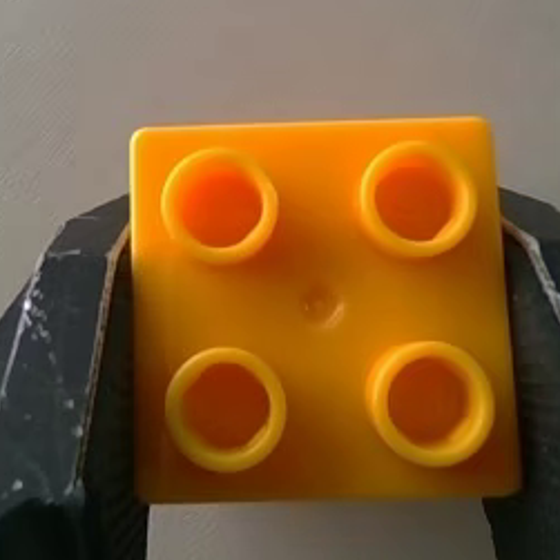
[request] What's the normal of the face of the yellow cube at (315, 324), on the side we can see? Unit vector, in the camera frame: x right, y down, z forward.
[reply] [0.03, -0.15, -0.99]
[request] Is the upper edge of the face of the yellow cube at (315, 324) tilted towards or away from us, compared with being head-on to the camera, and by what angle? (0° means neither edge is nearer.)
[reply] 6° away
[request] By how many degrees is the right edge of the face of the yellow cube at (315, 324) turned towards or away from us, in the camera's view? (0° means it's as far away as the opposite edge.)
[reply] 4° away
